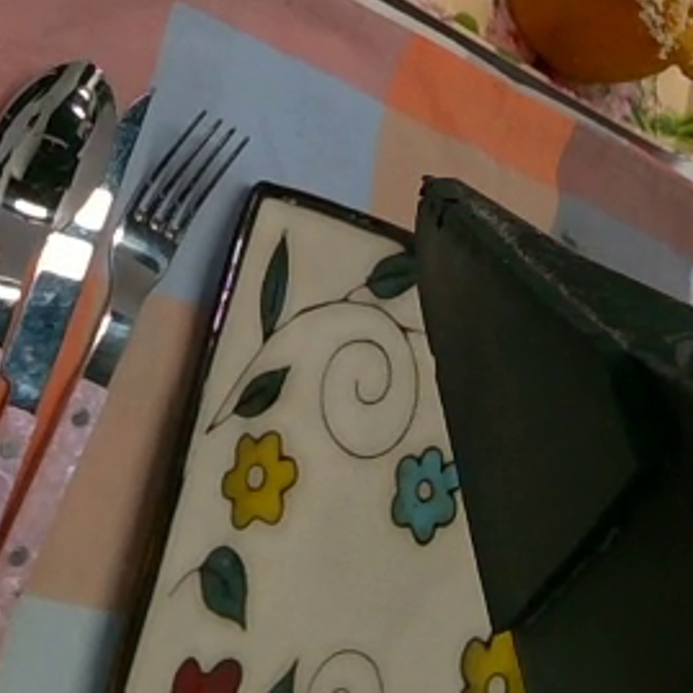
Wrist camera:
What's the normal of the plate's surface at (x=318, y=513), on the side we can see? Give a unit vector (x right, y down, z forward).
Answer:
[0.62, 0.09, -0.78]
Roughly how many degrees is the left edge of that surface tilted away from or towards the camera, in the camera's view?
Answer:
Towards the camera by 38 deg
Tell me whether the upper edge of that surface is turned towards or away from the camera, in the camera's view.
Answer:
Towards the camera
